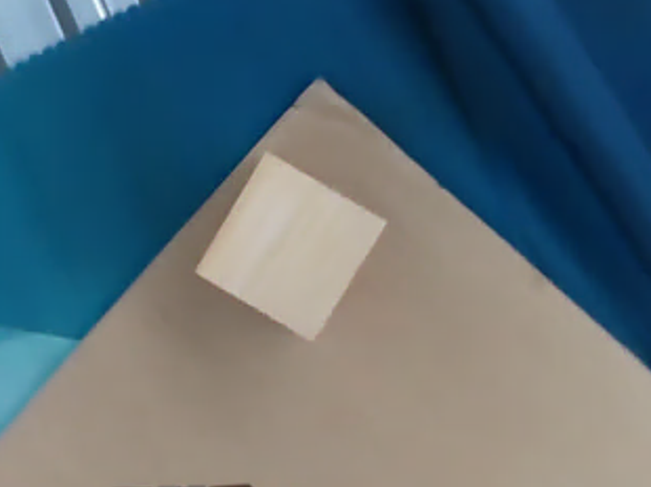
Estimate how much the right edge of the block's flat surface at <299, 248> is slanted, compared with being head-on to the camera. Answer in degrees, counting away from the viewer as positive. 5
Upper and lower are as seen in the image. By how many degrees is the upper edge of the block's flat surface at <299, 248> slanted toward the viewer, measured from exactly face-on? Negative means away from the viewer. 4
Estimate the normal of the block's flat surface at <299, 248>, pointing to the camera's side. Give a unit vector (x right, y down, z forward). [0.11, 0.06, -0.99]
